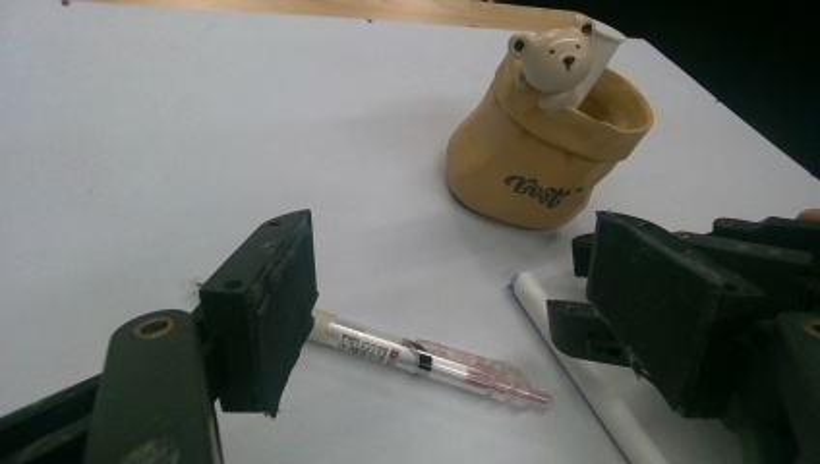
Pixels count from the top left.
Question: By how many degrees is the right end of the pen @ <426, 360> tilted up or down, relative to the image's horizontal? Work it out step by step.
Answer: Ends: right <551, 397>; left <308, 325>
Result: down by 16°

